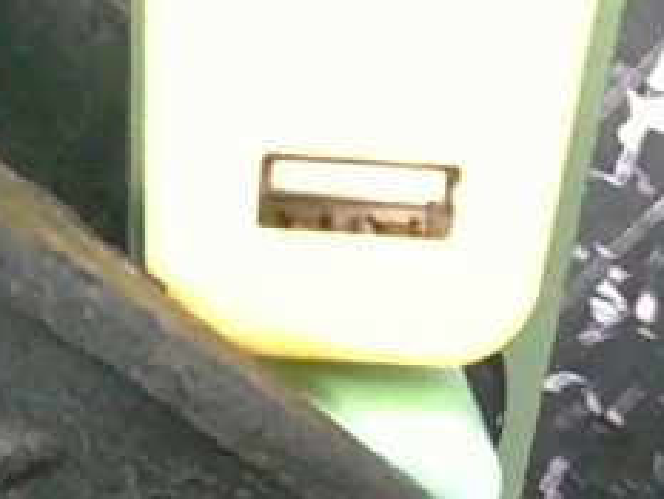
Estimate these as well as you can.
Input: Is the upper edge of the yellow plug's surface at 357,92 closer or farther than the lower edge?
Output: closer
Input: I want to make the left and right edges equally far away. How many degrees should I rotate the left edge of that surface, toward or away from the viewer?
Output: turn it 2 degrees away from the viewer
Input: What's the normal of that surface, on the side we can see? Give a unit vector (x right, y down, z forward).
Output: (0.02, 0.26, -0.96)
